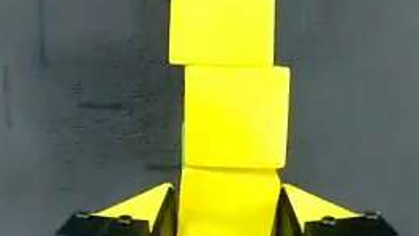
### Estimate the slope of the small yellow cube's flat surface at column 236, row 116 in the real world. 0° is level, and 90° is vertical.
1°

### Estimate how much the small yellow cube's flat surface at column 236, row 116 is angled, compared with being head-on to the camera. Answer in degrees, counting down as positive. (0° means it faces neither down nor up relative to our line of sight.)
10

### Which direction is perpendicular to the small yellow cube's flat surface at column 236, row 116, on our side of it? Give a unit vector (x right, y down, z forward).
x=-0.08, y=0.17, z=-0.98

